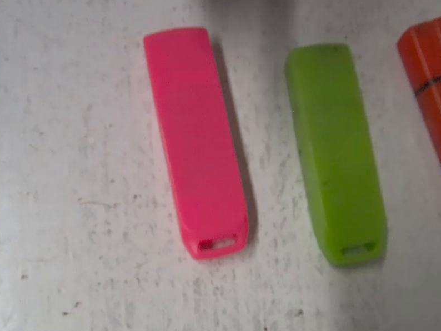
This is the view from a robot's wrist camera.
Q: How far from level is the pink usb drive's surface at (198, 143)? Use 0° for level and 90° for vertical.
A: 2°
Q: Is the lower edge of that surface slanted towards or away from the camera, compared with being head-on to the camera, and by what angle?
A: 23° towards
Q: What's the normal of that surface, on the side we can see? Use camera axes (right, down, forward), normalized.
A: [0.15, -0.35, -0.93]
